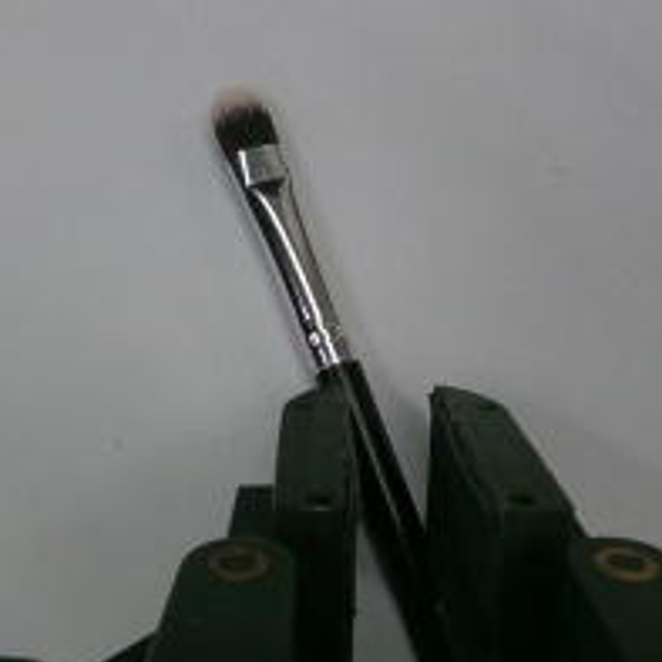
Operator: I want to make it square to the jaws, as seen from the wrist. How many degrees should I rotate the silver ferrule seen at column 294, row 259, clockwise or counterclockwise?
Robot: Turn it 24 degrees clockwise
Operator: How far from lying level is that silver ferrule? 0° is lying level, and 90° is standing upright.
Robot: 2 degrees
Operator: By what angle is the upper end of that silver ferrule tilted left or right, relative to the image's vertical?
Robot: 21 degrees left
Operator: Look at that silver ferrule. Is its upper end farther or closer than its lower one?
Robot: Farther
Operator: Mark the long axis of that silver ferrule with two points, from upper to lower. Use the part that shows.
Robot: column 251, row 147 and column 335, row 365
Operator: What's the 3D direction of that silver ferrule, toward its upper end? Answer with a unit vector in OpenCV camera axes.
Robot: x=-0.35, y=-0.89, z=0.30
